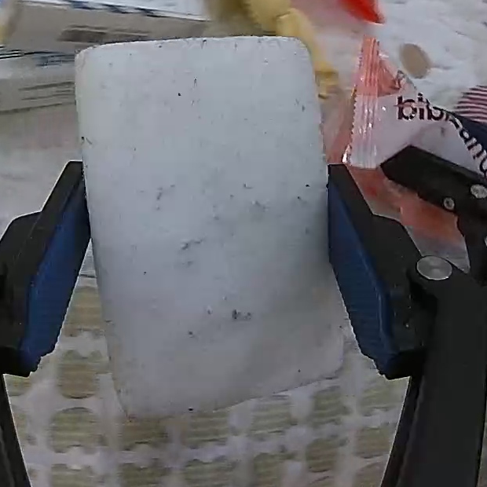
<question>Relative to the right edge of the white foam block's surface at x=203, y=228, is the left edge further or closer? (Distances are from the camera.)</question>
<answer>Closer.</answer>
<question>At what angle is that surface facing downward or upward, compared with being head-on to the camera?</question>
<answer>8 deg downward.</answer>
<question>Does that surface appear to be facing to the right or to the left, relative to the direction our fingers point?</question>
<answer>To the right.</answer>
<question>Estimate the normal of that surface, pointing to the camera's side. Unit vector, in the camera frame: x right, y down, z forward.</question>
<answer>[0.26, 0.17, -0.95]</answer>
